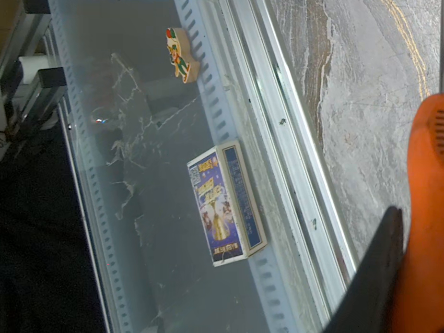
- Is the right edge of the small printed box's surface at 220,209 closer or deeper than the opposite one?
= closer
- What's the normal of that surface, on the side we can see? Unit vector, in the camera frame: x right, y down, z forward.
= [-0.86, 0.27, -0.43]
